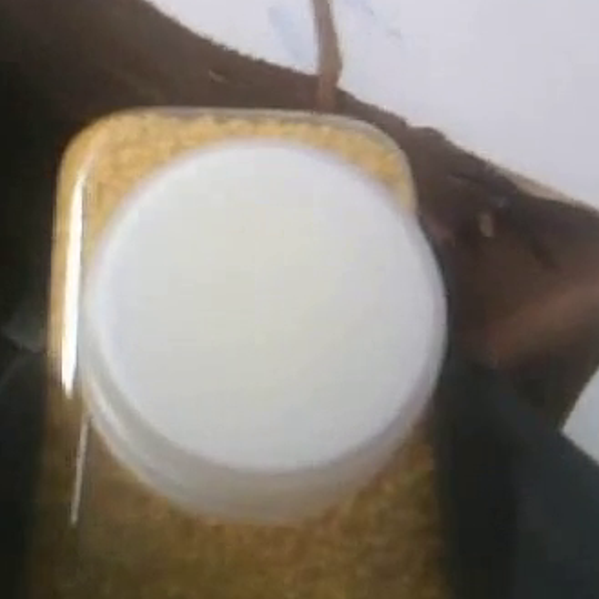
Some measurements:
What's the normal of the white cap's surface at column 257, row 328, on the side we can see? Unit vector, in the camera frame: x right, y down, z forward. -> x=0.12, y=-0.17, z=-0.98
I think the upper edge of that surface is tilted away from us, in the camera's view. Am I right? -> yes
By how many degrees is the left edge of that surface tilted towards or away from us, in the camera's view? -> 4° towards
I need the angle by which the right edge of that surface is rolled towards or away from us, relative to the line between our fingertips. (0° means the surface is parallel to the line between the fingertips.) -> 2° away
